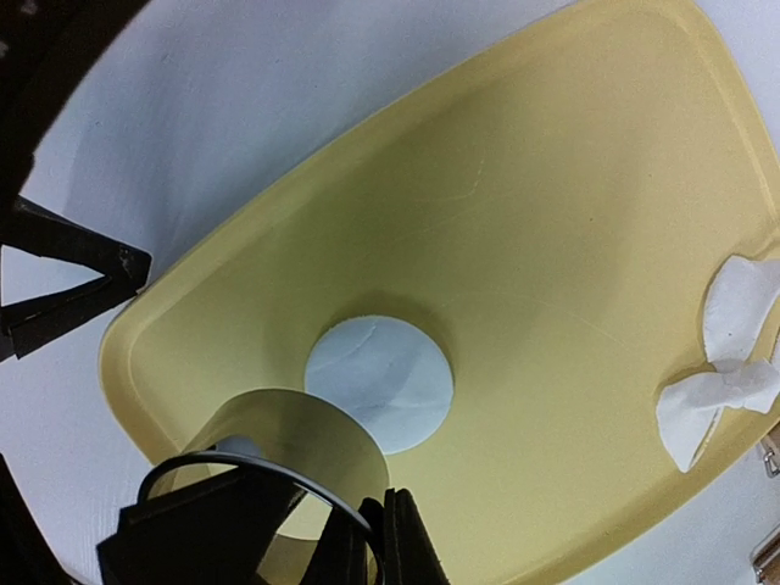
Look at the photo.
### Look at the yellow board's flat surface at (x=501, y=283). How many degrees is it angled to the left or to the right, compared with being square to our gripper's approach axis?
Left by 2°

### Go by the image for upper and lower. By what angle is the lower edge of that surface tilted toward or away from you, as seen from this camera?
Away by 9°

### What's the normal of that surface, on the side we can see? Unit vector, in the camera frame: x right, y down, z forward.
[-0.01, 0.18, -0.98]

